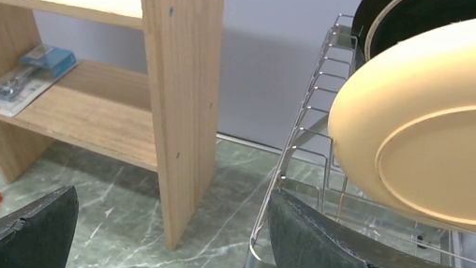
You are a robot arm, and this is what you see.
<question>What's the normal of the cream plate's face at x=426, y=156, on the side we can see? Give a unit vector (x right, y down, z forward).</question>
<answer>x=-0.29, y=0.68, z=-0.68</answer>
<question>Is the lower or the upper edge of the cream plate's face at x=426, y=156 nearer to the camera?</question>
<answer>Upper</answer>
